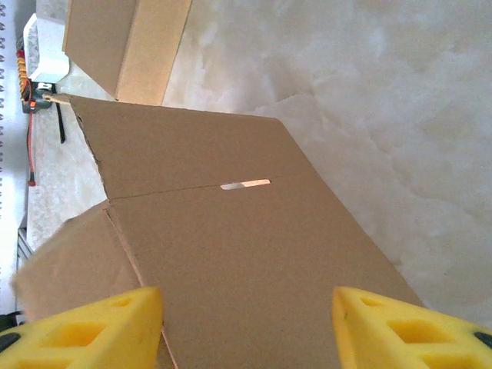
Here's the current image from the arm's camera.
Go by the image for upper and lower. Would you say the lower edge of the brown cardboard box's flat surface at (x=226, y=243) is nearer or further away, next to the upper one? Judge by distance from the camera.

Nearer

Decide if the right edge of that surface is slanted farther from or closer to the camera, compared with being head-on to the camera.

Farther

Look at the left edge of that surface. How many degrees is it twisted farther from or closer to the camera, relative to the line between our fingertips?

30 degrees closer

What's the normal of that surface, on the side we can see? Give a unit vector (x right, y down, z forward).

[0.50, -0.63, -0.60]

